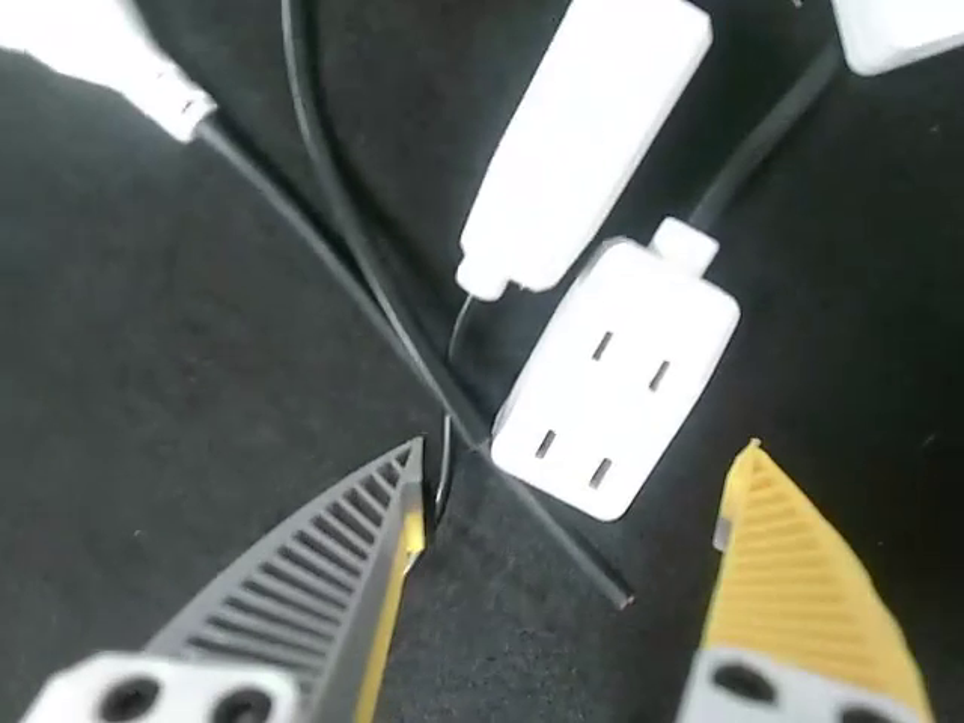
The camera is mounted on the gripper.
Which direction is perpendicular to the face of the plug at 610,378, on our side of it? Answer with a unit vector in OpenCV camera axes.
x=-0.07, y=0.23, z=-0.97
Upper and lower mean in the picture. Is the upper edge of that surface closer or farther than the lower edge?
closer
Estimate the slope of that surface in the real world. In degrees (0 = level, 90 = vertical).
3°
